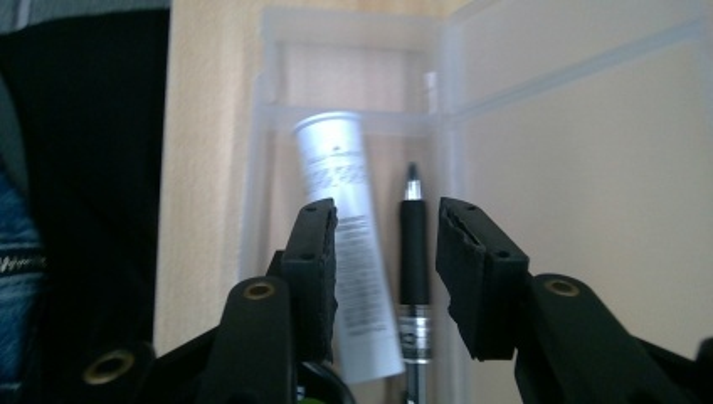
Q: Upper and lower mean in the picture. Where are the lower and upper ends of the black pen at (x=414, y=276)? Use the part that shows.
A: (x=416, y=403) and (x=412, y=164)
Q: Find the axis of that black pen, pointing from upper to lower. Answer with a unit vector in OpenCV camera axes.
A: [0.00, 0.99, -0.10]
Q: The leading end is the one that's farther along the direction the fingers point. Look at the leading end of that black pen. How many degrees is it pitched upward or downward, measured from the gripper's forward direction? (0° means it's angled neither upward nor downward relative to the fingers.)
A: 66° upward.
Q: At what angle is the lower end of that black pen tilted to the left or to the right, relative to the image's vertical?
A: 1° to the right.
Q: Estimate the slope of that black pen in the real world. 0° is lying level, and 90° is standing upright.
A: 5°.
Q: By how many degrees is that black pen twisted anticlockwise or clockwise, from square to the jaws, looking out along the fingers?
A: 0°.
